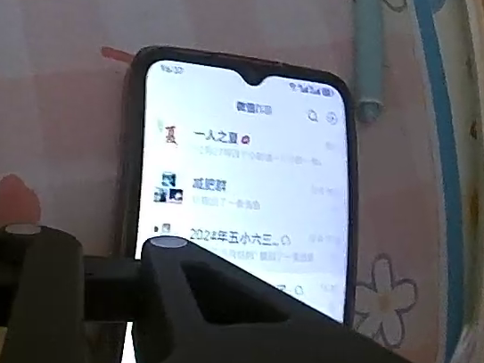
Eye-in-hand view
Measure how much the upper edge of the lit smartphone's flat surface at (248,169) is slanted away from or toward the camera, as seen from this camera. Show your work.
Normal (right, down, forward): [0.46, -0.21, -0.86]
Result: away by 15 degrees
